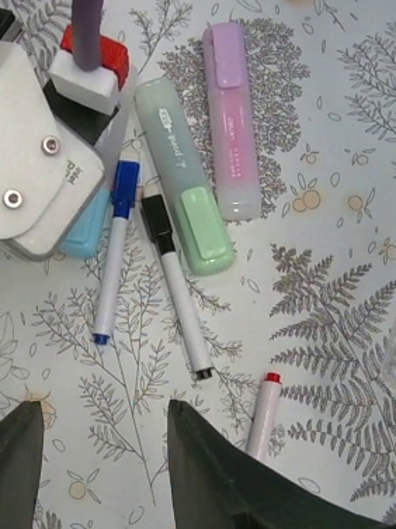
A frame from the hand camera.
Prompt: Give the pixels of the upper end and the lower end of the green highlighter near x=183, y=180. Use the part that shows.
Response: x=147, y=81 and x=217, y=272

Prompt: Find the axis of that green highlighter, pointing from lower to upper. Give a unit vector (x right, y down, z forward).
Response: x=-0.32, y=-0.89, z=0.33

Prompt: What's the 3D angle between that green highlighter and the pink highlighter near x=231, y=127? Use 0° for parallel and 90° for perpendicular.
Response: 16°

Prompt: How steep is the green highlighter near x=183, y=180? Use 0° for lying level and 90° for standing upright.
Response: 4°

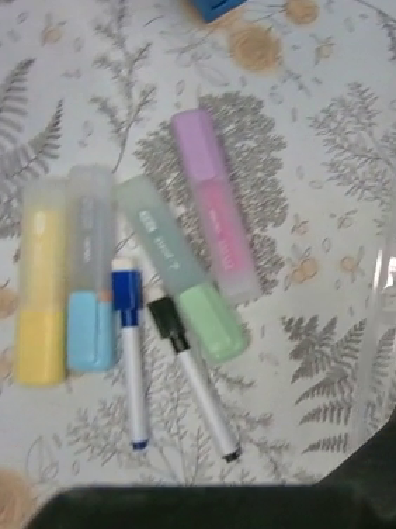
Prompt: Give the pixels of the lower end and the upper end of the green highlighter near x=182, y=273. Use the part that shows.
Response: x=231, y=358 and x=129, y=180

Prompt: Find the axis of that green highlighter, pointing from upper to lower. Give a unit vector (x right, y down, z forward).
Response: x=0.44, y=0.85, z=-0.29

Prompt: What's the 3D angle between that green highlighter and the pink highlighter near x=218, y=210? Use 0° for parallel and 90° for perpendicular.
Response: 16°

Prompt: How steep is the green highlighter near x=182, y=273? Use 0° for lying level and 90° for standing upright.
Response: 3°

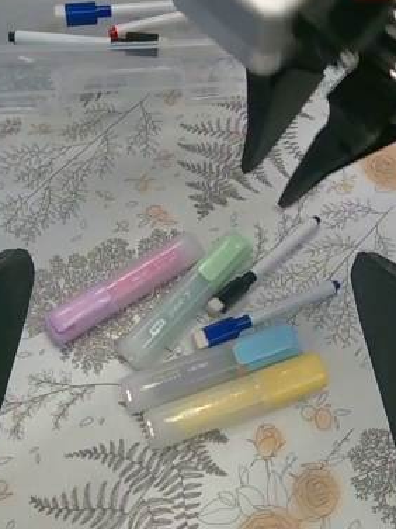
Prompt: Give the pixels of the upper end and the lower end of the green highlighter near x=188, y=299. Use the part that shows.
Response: x=245, y=237 and x=128, y=363

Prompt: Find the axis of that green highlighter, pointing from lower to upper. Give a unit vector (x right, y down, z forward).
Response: x=0.66, y=-0.69, z=0.28

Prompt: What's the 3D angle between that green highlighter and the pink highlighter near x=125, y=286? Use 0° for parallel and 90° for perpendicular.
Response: 14°

